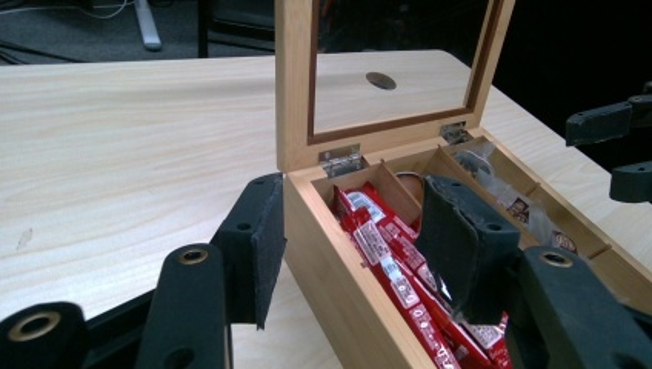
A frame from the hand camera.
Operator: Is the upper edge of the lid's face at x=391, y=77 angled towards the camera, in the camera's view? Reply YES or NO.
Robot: YES
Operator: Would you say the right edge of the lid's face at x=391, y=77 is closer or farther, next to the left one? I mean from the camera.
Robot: farther
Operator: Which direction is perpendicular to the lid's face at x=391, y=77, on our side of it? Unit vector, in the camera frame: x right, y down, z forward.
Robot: [0.58, 0.36, -0.73]
